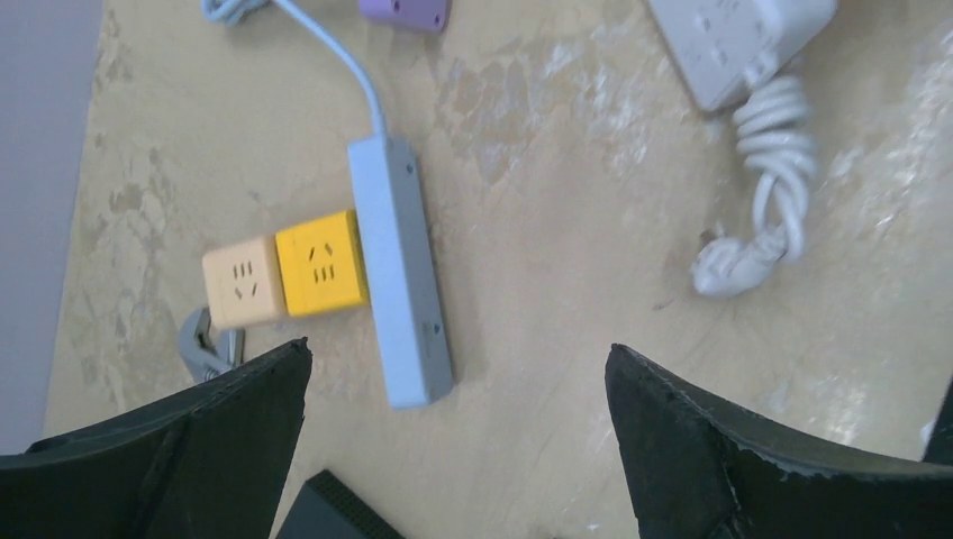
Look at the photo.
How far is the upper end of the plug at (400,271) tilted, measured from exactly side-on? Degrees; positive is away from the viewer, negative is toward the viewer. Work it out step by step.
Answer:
Ends: upper (377,135); lower (423,405)
Axis, lower to upper (right, down, forward): x=-0.18, y=-0.98, z=0.05
Result: 5
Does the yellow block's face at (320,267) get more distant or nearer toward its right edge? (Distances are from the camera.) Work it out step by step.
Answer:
Normal (right, down, forward): x=-0.36, y=0.03, z=-0.93
Result: Nearer
